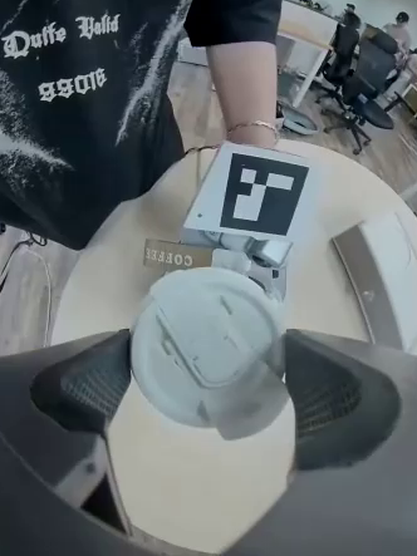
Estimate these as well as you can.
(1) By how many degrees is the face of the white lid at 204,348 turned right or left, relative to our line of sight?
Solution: Right by 3°.
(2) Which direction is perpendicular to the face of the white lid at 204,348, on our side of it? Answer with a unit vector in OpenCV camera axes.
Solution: x=0.08, y=-0.03, z=-1.00
